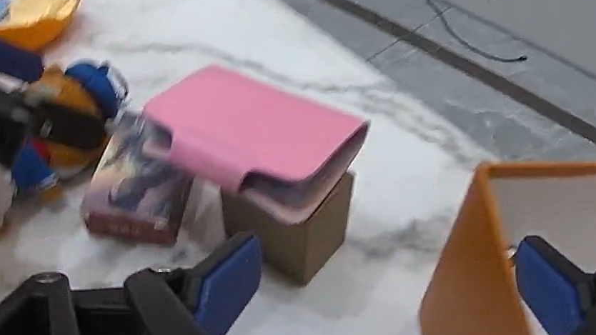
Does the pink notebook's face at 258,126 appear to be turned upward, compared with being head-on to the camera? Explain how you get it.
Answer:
Normal (right, down, forward): [0.04, -0.77, -0.64]
Result: Yes.
